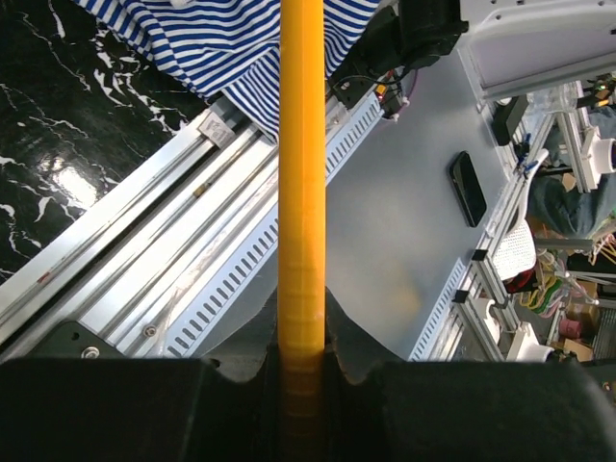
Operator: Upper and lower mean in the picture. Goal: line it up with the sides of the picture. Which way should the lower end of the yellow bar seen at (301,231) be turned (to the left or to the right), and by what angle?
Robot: 0 degrees
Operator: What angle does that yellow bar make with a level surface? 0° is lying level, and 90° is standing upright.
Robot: 2 degrees
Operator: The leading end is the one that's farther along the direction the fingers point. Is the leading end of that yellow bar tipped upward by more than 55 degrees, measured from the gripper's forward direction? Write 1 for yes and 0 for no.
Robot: 0
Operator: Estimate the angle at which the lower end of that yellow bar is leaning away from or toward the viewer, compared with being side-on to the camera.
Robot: 3 degrees toward the viewer
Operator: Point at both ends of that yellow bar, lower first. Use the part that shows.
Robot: (301,460) and (302,0)
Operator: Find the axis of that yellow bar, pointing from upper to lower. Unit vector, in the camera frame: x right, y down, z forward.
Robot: x=0.00, y=1.00, z=-0.04
